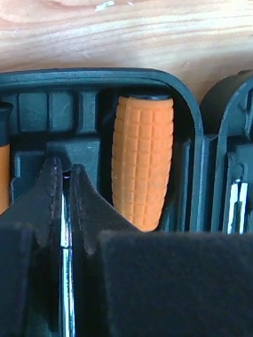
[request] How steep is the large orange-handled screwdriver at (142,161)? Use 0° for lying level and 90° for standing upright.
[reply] 1 degree
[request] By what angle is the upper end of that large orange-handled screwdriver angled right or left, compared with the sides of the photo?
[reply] 5 degrees right
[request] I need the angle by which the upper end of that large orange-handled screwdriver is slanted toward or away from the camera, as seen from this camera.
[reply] 18 degrees toward the camera
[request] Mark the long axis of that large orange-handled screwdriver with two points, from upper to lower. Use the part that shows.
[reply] (147,94) and (137,230)
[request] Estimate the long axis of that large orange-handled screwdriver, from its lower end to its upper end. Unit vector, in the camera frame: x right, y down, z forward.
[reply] (0.07, -0.95, -0.32)
